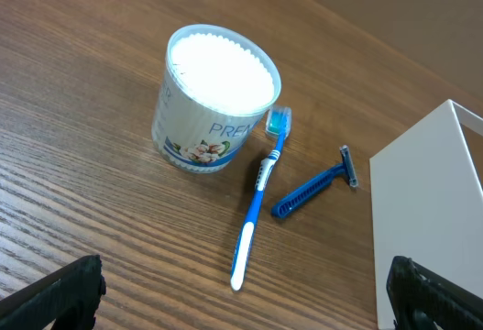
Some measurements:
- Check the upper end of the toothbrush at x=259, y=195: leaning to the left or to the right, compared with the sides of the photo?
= right
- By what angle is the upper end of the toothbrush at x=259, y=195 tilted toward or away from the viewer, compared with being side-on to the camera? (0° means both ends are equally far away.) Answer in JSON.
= {"direction": "away", "degrees": 38}
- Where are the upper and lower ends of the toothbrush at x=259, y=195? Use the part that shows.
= x=286, y=107 and x=230, y=288
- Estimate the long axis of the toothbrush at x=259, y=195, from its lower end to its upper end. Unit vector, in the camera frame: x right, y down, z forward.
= x=0.28, y=-0.73, z=0.62
